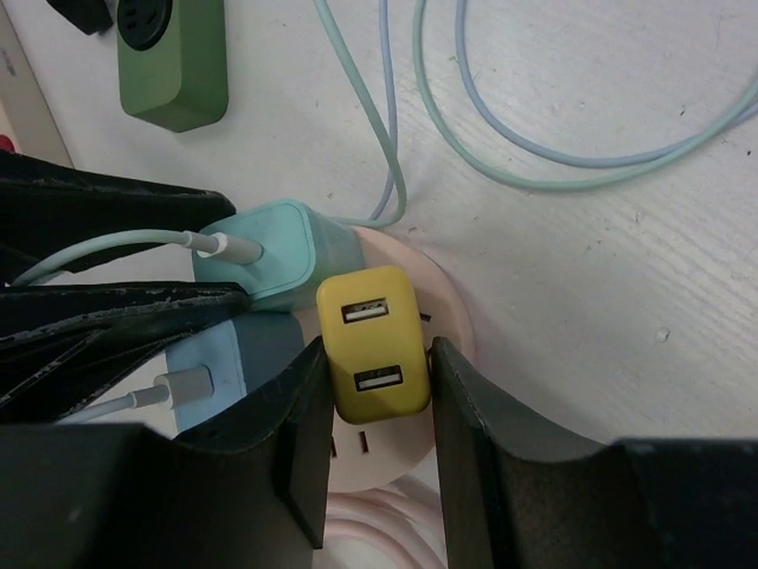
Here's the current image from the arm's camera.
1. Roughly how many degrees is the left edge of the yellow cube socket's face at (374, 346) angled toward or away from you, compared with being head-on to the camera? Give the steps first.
Normal (right, down, forward): [-0.07, -0.14, -0.99]
Result: Away by 5°.
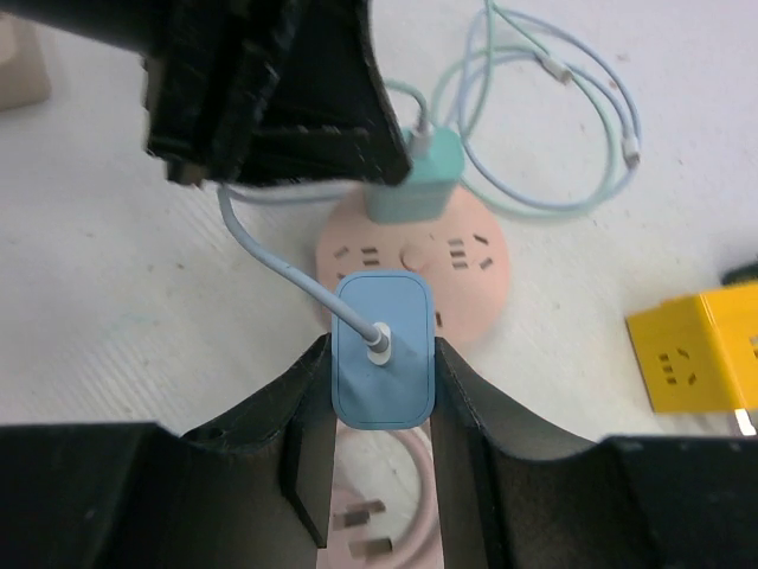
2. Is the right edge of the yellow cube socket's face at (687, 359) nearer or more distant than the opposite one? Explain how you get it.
Normal (right, down, forward): [-0.97, 0.14, -0.19]
Result: Nearer.
